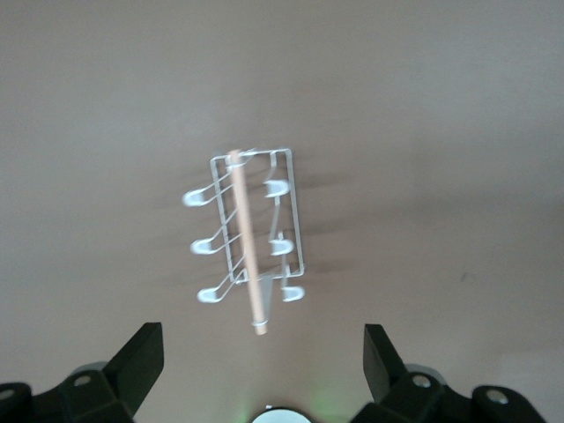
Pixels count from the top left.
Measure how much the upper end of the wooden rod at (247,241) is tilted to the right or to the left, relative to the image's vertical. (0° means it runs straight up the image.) 9° left
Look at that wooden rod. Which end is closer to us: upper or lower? upper
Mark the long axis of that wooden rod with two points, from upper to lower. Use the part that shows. (233,150) and (262,334)
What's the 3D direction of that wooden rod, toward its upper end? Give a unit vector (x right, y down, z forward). x=-0.12, y=-0.97, z=-0.22
